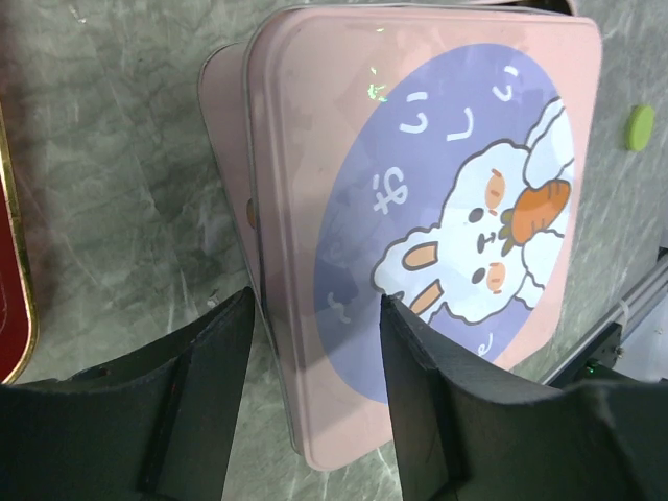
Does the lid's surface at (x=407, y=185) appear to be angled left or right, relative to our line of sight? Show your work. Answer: Normal (right, down, forward): [0.53, 0.30, -0.79]
Result: Right.
